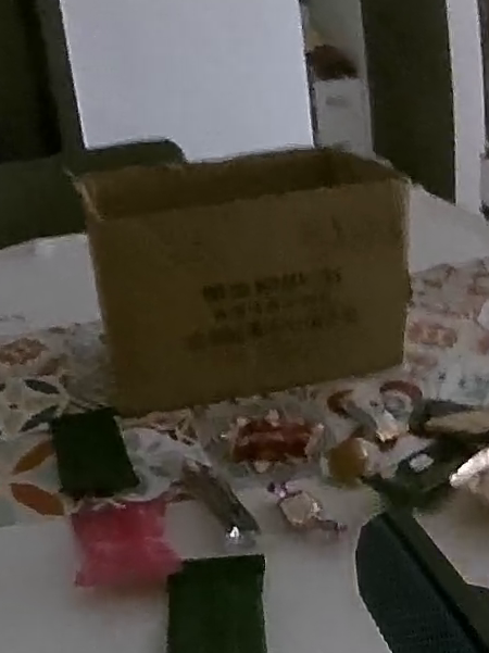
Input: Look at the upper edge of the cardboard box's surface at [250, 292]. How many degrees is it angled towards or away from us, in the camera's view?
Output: towards by 24°
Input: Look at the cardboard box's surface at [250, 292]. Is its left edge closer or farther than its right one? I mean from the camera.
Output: closer
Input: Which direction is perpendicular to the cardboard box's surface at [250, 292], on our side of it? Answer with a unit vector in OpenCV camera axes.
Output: x=0.26, y=0.43, z=-0.86
